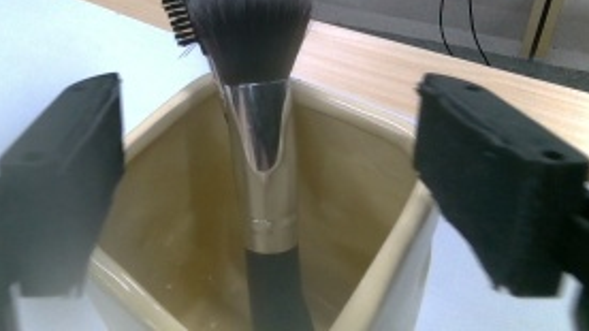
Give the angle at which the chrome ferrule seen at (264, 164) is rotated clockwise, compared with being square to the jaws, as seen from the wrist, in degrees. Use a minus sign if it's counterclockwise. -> -8
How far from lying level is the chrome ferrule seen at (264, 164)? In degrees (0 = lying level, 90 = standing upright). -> 55°.
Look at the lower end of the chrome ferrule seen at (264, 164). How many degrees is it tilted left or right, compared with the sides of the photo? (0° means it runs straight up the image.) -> 7° right.
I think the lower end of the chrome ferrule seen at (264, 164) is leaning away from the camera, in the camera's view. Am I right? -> Yep.
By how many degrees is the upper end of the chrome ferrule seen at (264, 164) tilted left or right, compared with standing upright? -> 0°.
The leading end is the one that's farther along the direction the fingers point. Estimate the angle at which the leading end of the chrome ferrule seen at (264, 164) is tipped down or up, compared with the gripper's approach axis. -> 75° up.
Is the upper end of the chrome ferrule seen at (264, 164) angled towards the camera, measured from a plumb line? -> Nope.
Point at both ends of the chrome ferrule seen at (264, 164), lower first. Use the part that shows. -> (275, 251) and (255, 82)
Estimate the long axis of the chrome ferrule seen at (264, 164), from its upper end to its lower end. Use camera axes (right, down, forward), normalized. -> [0.10, 0.96, 0.24]
